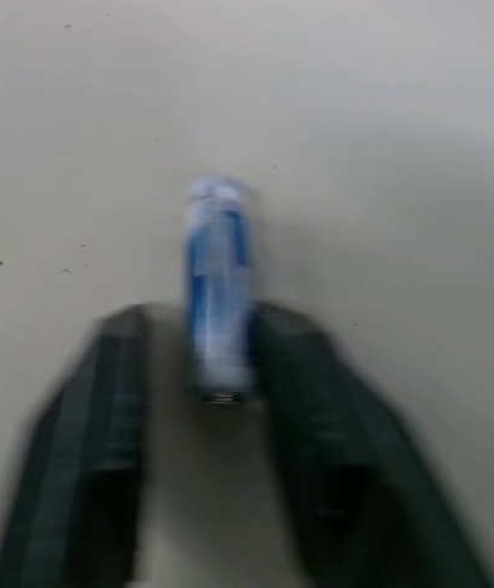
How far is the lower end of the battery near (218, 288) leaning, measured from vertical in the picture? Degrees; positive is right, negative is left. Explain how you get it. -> Ends: lower (221, 401); upper (213, 175)
Result: 2
